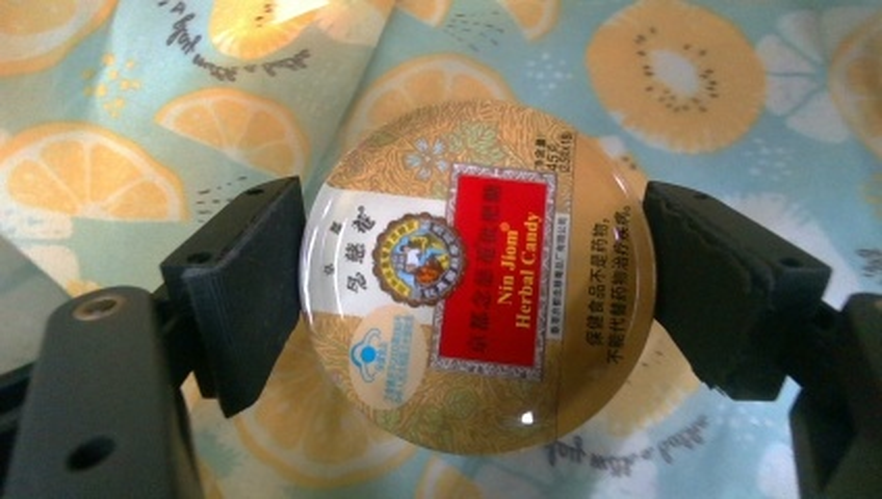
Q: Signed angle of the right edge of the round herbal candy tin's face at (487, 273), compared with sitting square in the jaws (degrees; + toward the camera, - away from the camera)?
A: 3
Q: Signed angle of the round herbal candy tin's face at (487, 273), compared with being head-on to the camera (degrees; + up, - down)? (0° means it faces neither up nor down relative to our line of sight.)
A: 2
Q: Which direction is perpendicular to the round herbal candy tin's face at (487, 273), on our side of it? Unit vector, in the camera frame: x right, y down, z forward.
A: (-0.05, -0.09, -0.99)
